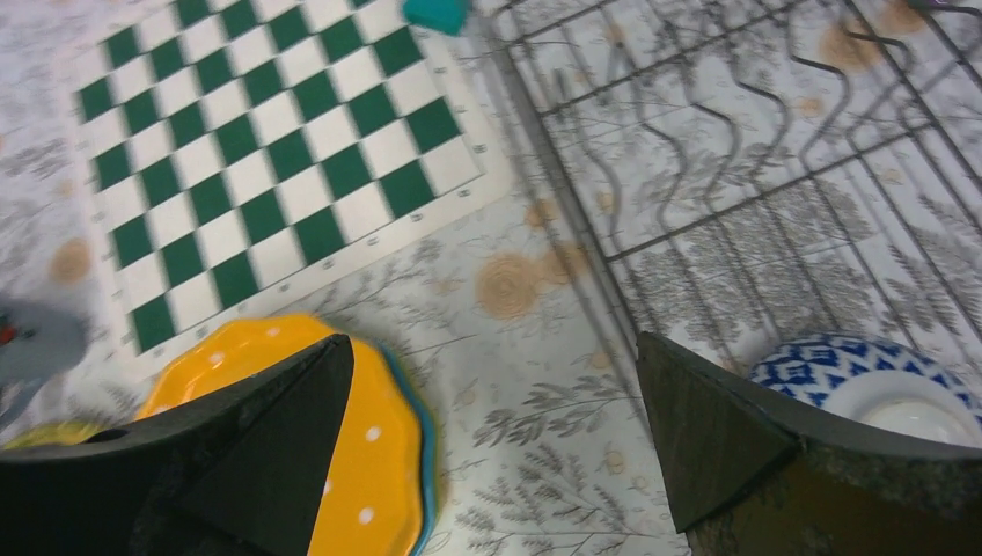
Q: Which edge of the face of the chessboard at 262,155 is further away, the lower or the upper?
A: Upper.
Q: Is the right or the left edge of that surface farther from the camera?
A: Left.
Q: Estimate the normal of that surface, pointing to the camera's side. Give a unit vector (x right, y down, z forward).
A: [-0.19, -0.21, -0.96]
